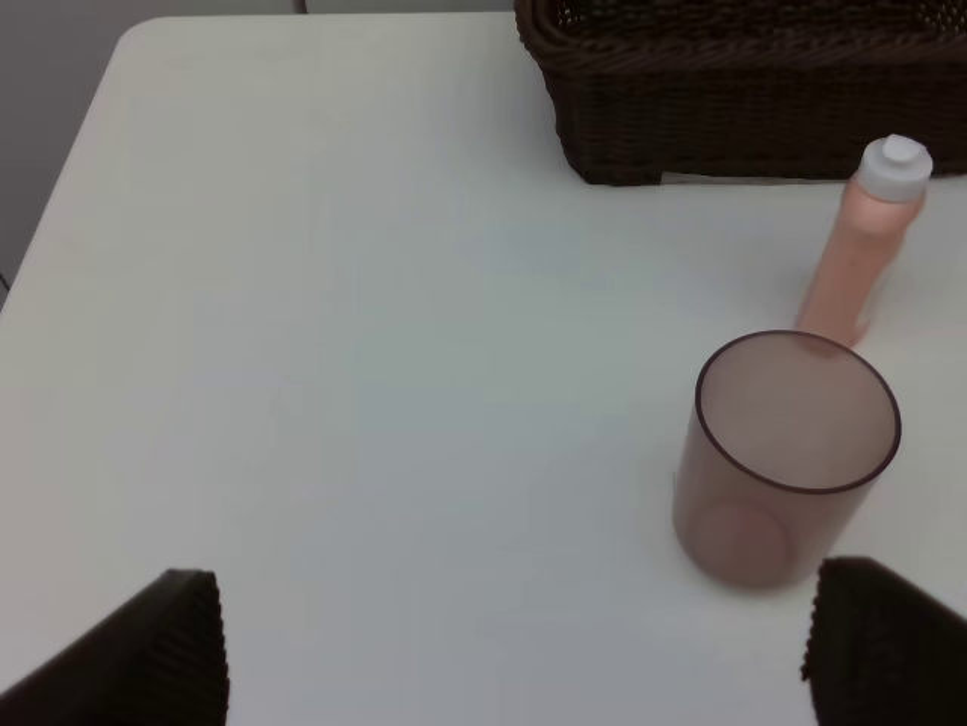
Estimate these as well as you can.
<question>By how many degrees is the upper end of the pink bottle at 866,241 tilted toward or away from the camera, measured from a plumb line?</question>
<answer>Toward by 2°.</answer>
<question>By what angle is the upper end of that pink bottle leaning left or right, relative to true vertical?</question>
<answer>Right by 1°.</answer>
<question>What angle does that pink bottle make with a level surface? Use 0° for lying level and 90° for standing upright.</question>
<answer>88°.</answer>
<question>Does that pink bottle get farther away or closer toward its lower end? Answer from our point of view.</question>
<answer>Farther away.</answer>
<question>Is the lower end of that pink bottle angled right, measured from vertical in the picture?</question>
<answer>No.</answer>
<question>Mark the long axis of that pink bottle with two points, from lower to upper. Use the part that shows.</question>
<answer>825,338 and 909,139</answer>
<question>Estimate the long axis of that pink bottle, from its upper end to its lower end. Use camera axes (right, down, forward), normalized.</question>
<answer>[0.03, 0.61, 0.80]</answer>
